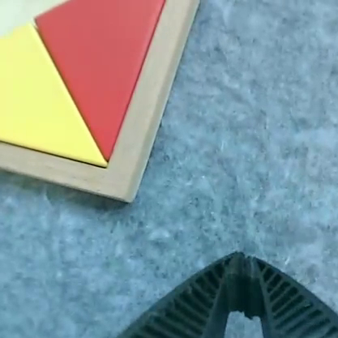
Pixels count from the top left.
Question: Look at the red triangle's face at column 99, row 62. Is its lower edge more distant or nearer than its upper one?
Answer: nearer

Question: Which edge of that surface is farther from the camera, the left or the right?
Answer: left

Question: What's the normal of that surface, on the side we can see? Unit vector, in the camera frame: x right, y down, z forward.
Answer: x=-0.25, y=-0.24, z=-0.94

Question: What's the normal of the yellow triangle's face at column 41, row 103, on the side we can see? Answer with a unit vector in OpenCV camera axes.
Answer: x=-0.26, y=-0.24, z=-0.94

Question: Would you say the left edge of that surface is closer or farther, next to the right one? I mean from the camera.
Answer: farther

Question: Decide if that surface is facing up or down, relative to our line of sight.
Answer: up

